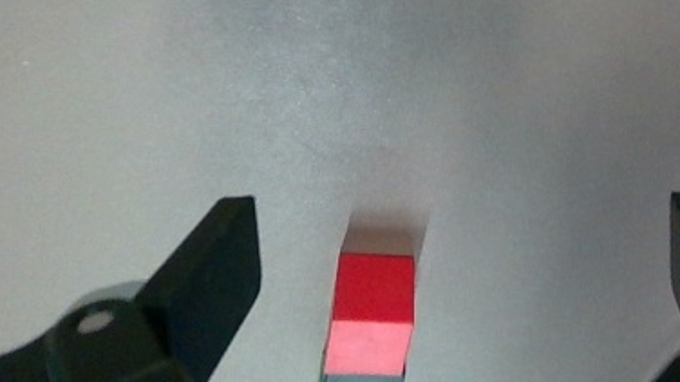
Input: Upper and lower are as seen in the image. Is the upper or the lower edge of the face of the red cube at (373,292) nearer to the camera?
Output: lower
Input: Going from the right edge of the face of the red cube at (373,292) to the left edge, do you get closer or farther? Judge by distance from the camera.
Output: closer
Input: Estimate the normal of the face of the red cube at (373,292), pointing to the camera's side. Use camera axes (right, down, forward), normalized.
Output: [0.13, -0.69, -0.71]
